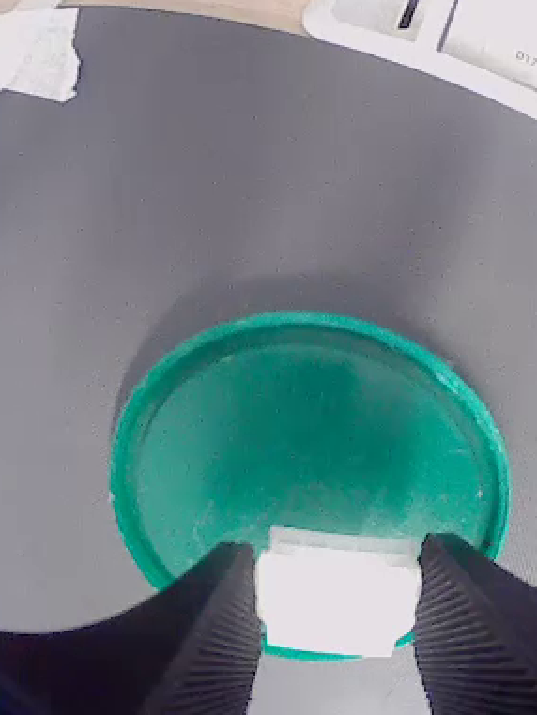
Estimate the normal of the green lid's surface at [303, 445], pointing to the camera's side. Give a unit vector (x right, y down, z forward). x=-0.12, y=0.10, z=-0.99
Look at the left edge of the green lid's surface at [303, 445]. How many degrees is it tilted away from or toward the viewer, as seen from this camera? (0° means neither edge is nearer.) 4° away
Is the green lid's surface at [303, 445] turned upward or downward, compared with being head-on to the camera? down
